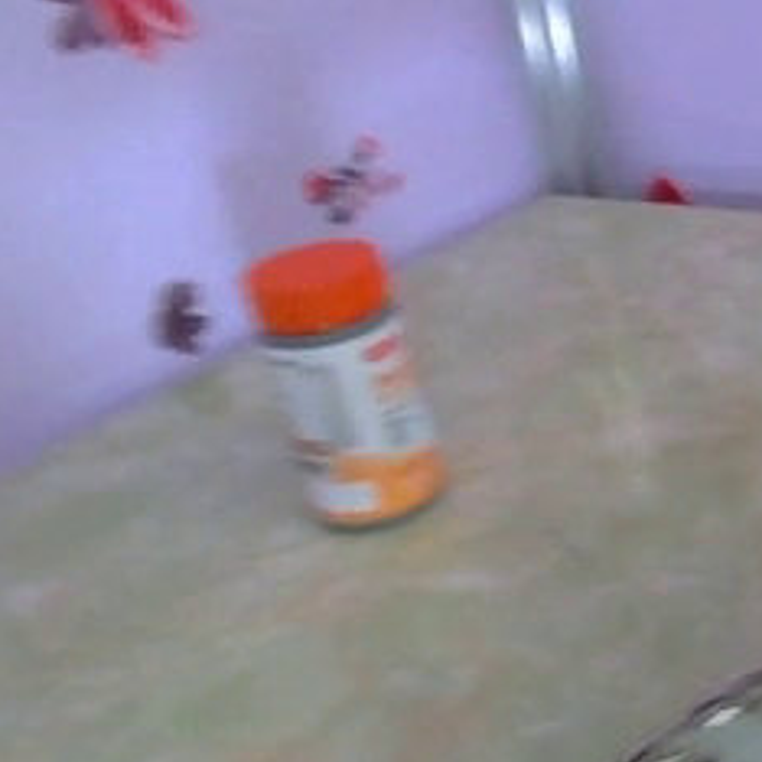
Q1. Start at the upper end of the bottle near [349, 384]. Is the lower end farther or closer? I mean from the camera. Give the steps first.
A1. Ends: lower [392, 521]; upper [305, 244]
Axis, upper to lower (right, down, forward): [0.25, 0.90, 0.37]
Result: farther

